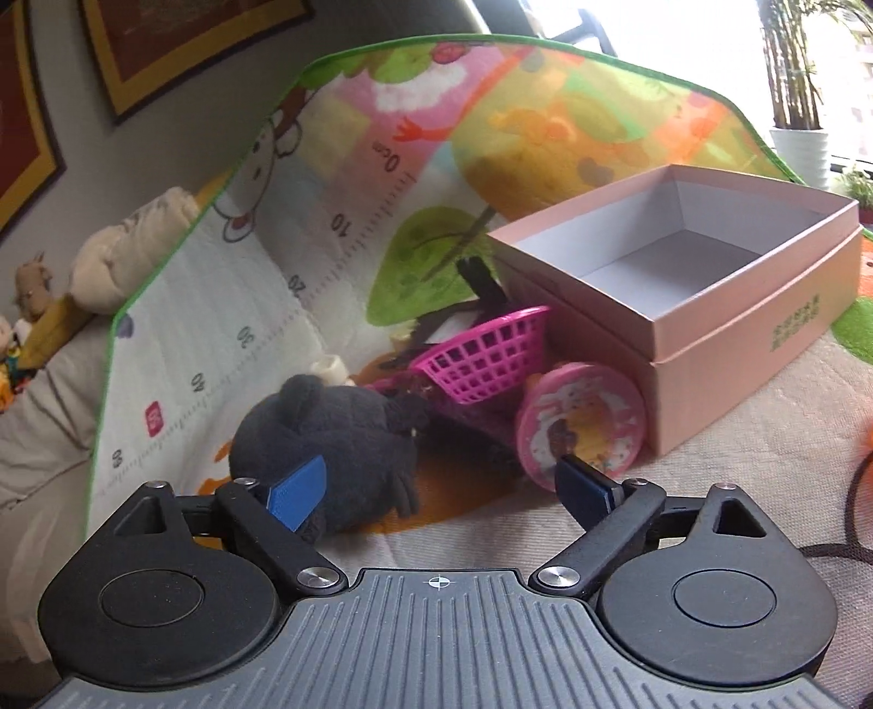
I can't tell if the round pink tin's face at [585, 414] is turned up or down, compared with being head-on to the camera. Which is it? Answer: Down
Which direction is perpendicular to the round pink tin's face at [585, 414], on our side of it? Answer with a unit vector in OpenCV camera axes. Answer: (0.04, 0.17, -0.98)
